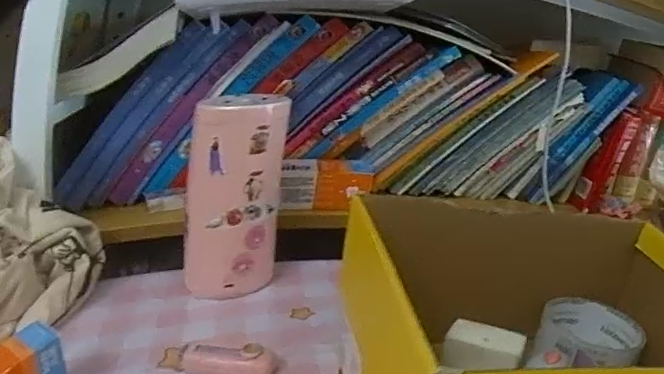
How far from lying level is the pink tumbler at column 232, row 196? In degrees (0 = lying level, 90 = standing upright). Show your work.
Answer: Ends: upper column 245, row 95; lower column 228, row 298
Axis, lower to upper (right, down, forward): [0.10, -0.96, -0.27]
Up: [0.09, -0.96, -0.28]
Result: 89 deg
